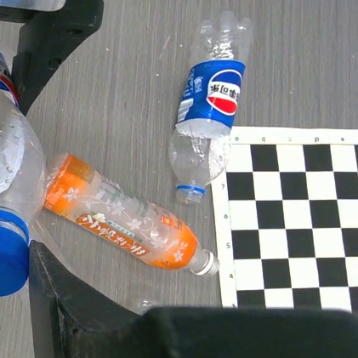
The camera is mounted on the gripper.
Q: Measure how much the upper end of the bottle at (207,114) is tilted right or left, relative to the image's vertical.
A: right by 12°
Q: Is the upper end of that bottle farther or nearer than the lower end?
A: farther
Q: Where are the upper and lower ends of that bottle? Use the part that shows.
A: (229,11) and (187,203)
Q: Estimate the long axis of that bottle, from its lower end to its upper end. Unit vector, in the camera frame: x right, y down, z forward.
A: x=0.18, y=-0.96, z=0.22
